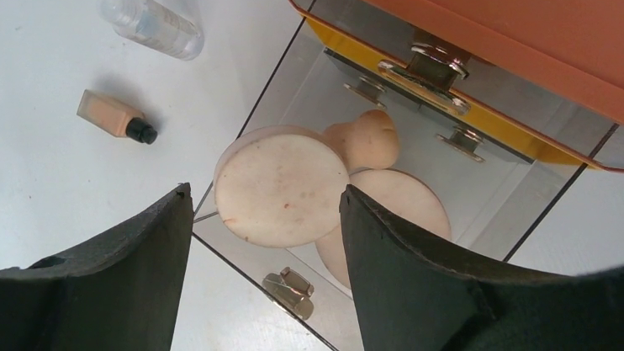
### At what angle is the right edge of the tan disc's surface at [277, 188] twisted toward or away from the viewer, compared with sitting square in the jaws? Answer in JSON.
{"direction": "away", "degrees": 2}

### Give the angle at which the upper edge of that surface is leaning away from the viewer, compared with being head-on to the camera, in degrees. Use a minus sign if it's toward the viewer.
-31

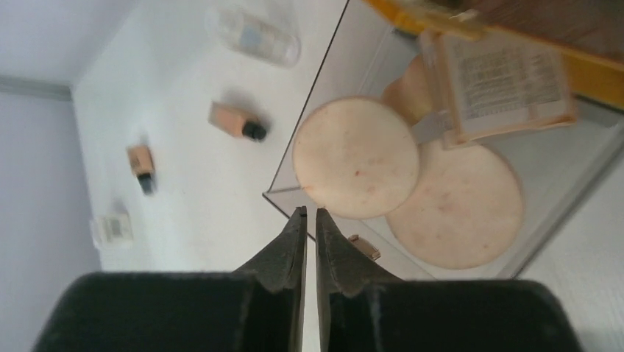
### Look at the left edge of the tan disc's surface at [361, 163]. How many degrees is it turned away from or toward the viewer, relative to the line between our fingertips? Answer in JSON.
{"direction": "away", "degrees": 11}

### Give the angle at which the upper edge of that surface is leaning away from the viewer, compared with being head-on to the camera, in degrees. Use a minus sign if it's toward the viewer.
-24

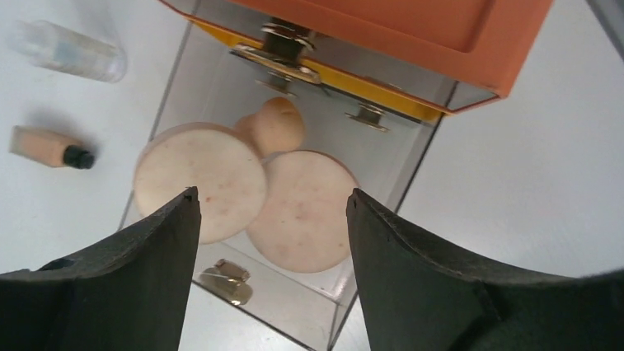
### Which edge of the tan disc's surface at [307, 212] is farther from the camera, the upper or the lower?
the lower edge

